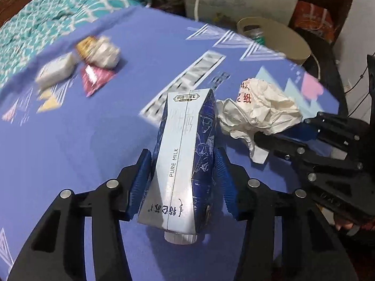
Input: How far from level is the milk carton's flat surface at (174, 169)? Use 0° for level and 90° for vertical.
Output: 15°
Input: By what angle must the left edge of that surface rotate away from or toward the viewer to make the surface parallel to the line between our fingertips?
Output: Turn it toward the viewer by 18°
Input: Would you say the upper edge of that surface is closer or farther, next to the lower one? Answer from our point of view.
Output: Farther
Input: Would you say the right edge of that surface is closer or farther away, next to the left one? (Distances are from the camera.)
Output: Closer
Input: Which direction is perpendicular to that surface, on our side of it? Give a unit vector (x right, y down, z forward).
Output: (-0.28, -0.45, -0.85)
